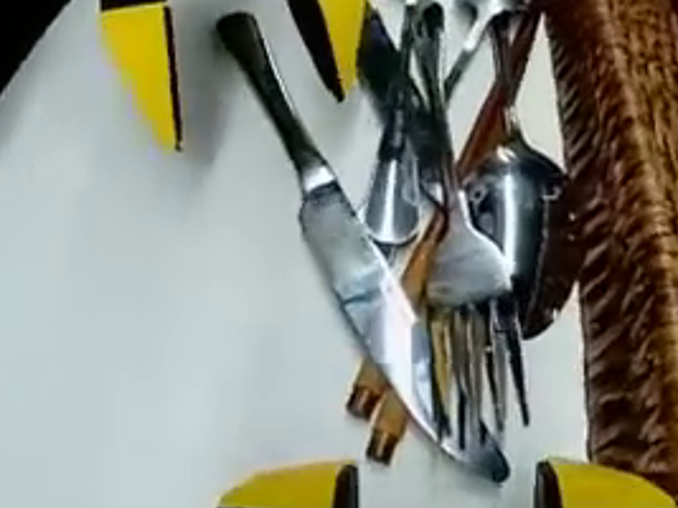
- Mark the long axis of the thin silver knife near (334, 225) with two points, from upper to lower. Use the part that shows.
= (236, 12) and (444, 434)
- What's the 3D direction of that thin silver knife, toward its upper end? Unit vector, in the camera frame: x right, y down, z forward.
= x=-0.40, y=-0.81, z=0.43
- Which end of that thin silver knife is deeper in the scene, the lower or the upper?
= Upper
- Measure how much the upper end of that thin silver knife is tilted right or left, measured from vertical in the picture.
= Left by 26 degrees
